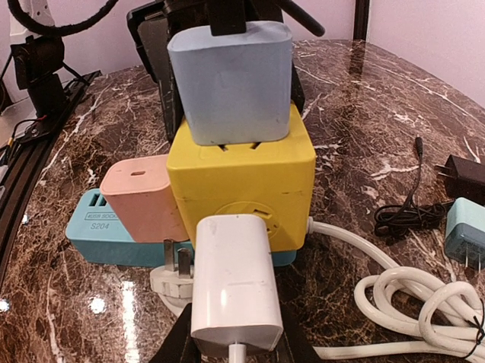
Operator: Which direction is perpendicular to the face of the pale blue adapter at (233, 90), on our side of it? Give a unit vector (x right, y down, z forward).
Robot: (0.02, 0.69, -0.72)
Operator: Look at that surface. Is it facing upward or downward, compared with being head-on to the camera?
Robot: Down
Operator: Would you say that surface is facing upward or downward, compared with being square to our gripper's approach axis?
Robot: Down
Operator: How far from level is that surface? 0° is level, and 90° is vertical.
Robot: 90°
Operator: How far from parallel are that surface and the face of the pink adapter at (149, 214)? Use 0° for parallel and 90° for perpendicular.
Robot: 3°
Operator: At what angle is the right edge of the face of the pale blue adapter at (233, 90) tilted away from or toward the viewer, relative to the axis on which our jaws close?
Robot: 0°
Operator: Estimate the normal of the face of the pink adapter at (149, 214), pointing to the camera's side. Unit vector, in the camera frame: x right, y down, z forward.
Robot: (0.01, 0.65, -0.76)
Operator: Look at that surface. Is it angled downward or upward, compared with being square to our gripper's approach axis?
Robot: Down
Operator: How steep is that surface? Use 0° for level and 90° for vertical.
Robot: 87°
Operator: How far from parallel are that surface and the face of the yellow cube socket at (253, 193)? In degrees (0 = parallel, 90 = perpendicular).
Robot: 2°
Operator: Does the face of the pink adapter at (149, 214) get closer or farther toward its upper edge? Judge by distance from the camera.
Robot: Closer
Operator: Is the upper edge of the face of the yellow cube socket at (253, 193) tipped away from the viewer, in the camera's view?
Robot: No
